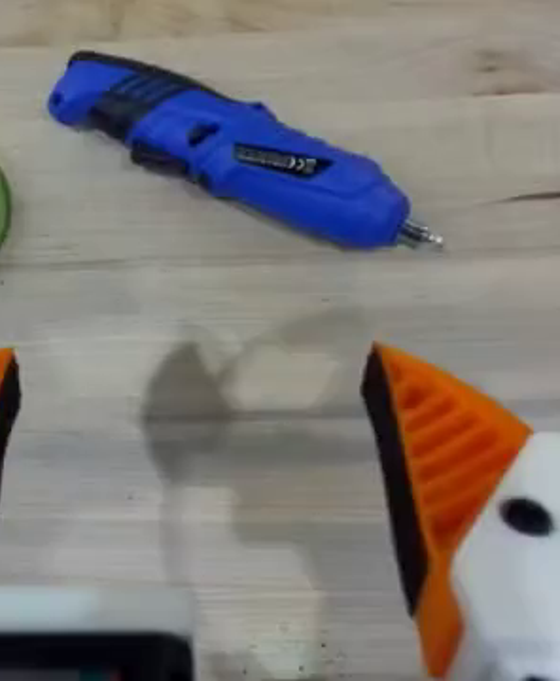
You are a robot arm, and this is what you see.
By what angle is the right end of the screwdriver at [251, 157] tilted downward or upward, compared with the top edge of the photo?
26 degrees downward
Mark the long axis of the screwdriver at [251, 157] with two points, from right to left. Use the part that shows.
[439, 248] and [61, 65]
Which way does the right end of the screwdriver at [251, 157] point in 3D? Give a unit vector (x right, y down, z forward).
(0.88, 0.47, -0.01)
